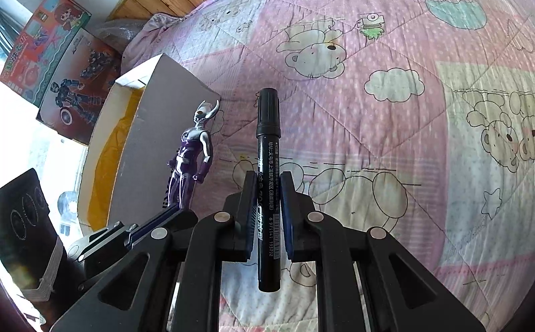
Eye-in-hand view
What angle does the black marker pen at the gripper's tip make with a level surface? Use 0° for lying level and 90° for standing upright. 5°
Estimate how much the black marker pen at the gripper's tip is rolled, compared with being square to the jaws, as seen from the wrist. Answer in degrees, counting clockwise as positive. 0
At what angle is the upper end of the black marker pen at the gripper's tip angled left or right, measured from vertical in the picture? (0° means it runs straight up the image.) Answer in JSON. {"direction": "none", "degrees": 0}
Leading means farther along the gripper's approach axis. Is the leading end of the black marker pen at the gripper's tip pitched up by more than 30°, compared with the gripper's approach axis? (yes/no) Yes
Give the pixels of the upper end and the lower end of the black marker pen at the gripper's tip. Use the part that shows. column 268, row 88 and column 269, row 292
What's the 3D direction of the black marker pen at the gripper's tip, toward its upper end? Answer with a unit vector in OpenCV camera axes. (0.00, -0.99, 0.16)
